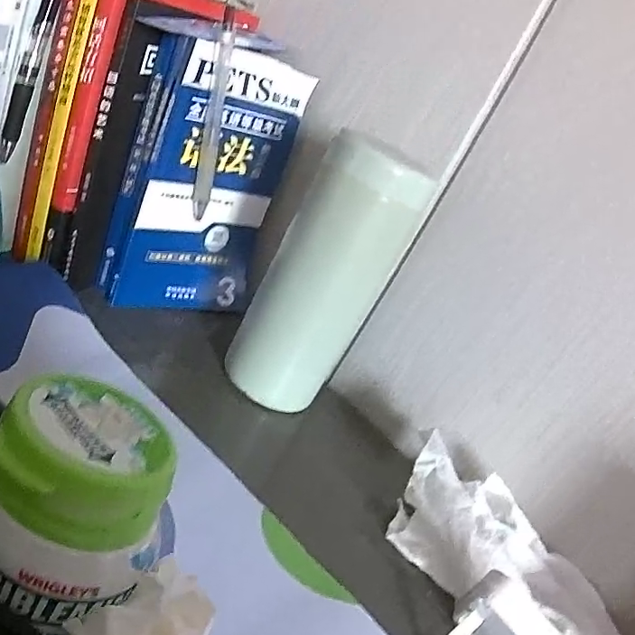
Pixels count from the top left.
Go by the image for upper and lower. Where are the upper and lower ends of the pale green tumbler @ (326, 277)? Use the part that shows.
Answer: (391, 150) and (259, 405)
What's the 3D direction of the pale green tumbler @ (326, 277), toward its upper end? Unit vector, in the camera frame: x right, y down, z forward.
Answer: (0.44, -0.82, -0.38)
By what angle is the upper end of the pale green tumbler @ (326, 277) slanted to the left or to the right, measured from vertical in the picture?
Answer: right by 27°
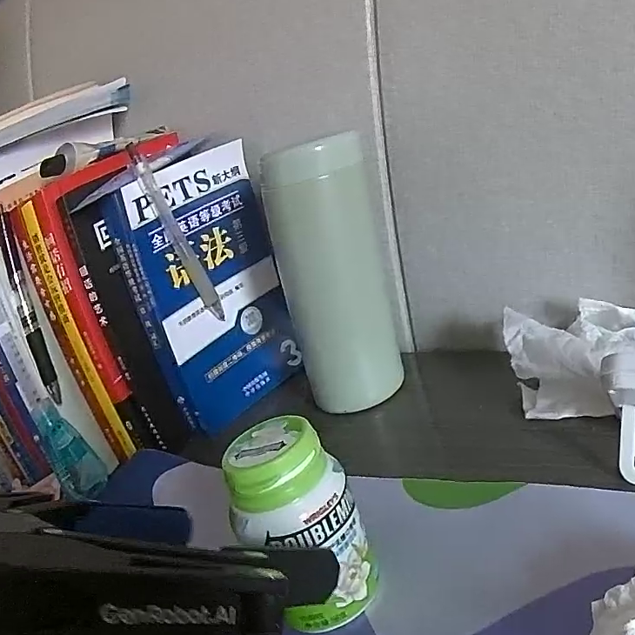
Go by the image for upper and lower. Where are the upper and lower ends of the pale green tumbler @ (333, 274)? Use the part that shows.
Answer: (310, 140) and (366, 408)
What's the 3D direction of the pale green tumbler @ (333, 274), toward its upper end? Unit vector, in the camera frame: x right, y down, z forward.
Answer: (-0.27, -0.90, -0.33)
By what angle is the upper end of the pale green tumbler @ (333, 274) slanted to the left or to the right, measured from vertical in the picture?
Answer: left by 12°
